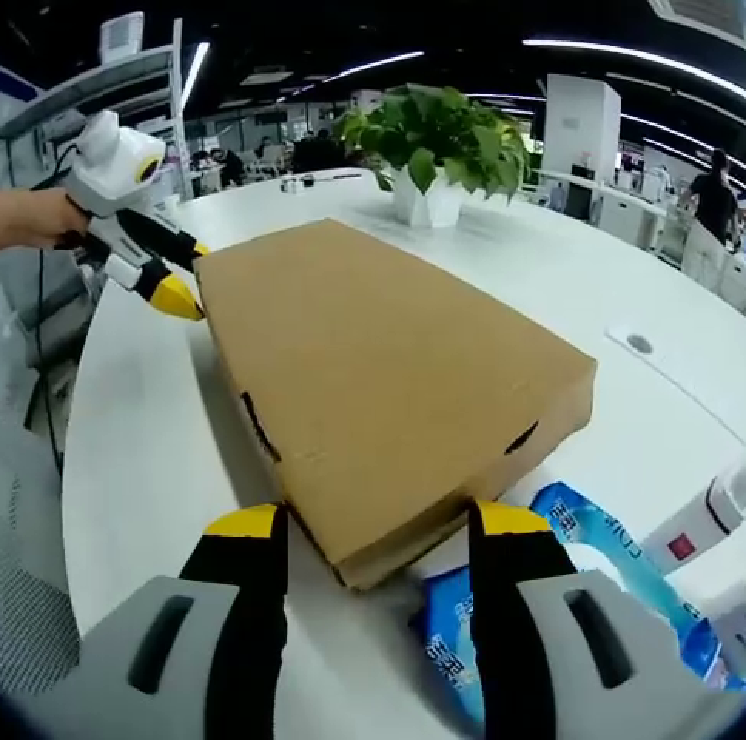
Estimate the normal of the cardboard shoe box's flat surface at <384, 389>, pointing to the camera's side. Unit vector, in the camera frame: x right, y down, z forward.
x=-0.04, y=-0.73, z=-0.68

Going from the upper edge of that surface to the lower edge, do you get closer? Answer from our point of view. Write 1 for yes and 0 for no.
1

